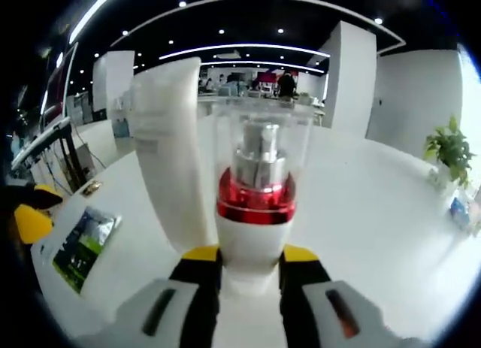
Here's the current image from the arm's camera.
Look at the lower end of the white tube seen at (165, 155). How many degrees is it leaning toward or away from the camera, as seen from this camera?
27° away

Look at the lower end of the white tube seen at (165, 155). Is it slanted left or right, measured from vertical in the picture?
Right

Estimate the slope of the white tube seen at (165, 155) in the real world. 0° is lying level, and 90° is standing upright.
87°

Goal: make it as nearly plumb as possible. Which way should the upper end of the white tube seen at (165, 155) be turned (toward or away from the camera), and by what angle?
Turn it 3° toward the camera

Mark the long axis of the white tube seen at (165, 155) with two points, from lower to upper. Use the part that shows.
(190, 249) and (161, 59)

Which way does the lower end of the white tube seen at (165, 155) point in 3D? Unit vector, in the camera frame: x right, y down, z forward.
[-0.02, 0.89, 0.46]

